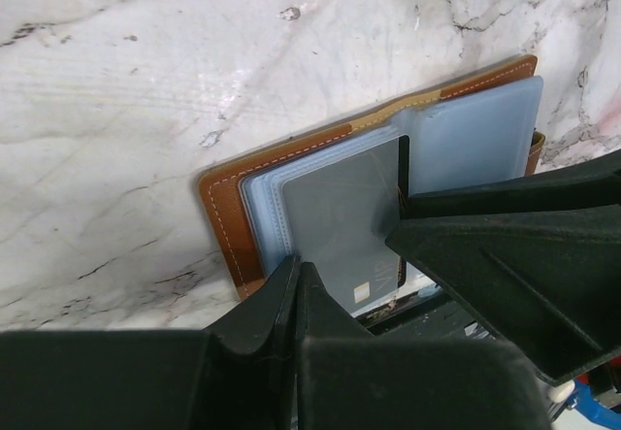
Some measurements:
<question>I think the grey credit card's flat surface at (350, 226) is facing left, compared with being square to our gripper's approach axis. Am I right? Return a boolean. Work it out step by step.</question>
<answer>Normal (right, down, forward): [0.48, 0.46, -0.75]
Fingers: [0.00, -0.75, 0.66]
Result: false</answer>
